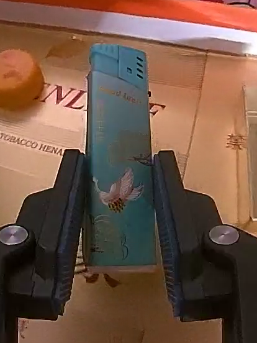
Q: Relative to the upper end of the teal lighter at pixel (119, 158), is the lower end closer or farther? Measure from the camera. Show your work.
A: Ends: lower (120, 273); upper (118, 43)
Axis, upper to lower (right, down, forward): (0.02, 0.94, -0.33)
Result: closer
